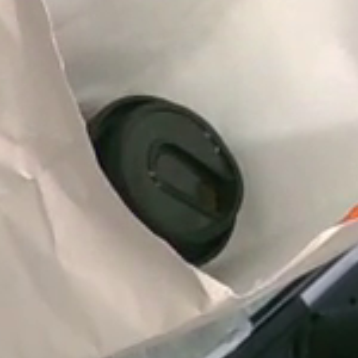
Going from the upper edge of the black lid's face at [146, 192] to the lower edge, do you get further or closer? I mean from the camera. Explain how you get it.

Normal (right, down, forward): x=0.63, y=-0.36, z=-0.69
Result: closer

